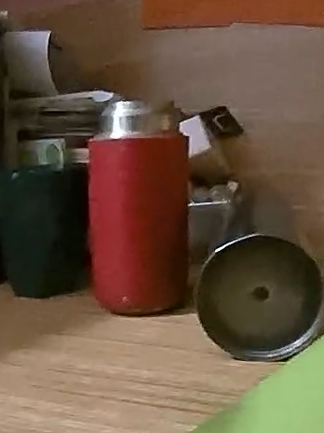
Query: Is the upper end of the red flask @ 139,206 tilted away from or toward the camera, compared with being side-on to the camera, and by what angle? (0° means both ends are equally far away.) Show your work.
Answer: Ends: upper 135,99; lower 146,314
Axis, lower to upper (right, down, forward): [-0.05, -0.99, -0.14]
Result: Toward by 7 deg
